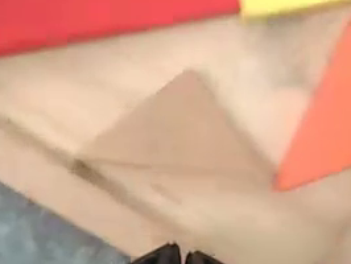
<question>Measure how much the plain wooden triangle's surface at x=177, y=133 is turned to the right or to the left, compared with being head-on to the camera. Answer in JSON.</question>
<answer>{"direction": "right", "degrees": 5}</answer>
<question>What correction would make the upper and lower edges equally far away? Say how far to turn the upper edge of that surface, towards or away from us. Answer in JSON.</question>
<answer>{"turn": "towards", "degrees": 3}</answer>
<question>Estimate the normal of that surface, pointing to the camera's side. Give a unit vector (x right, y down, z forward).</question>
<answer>(0.08, -0.06, -0.99)</answer>
